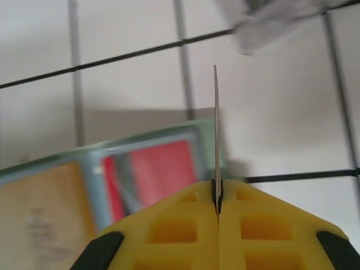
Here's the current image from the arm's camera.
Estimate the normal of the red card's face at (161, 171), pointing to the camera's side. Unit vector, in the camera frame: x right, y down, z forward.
x=-0.03, y=-0.04, z=-1.00
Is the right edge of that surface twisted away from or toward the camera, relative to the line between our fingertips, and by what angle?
5° away from the camera
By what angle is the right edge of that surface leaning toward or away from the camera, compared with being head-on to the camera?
5° toward the camera
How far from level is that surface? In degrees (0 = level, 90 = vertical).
25°
